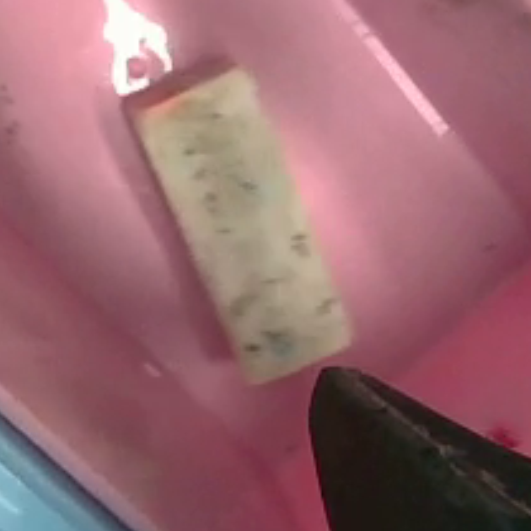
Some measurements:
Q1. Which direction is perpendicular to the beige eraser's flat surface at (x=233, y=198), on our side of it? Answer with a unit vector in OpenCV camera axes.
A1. x=0.20, y=0.27, z=-0.94

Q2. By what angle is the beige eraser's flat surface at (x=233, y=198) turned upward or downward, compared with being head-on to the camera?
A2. 12 degrees down

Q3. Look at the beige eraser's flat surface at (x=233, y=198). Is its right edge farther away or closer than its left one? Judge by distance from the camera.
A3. farther away

